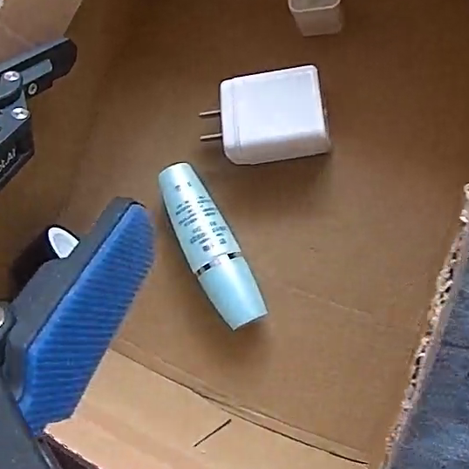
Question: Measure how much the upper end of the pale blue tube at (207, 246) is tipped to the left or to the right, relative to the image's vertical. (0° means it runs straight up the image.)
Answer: Left by 26 degrees.

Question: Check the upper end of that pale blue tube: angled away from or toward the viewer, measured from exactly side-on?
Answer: Away.

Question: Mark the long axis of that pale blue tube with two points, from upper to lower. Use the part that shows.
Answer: (170, 165) and (248, 325)

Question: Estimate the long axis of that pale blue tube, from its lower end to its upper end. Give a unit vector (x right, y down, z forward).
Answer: x=-0.43, y=-0.87, z=0.26

